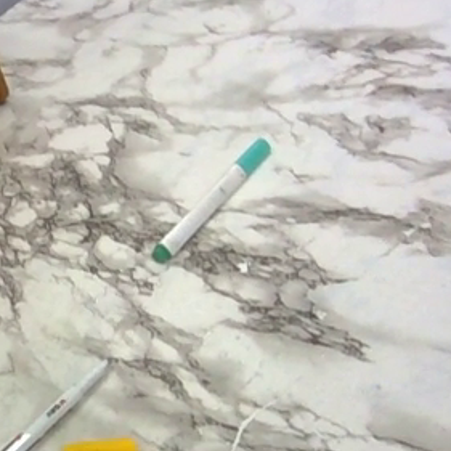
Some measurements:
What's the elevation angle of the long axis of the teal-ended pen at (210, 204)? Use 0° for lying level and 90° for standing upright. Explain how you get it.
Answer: Ends: upper (268, 142); lower (155, 261)
Axis, lower to upper (right, down, forward): [0.51, -0.63, 0.59]
Up: [-0.11, -0.71, -0.70]
Result: 2 deg.
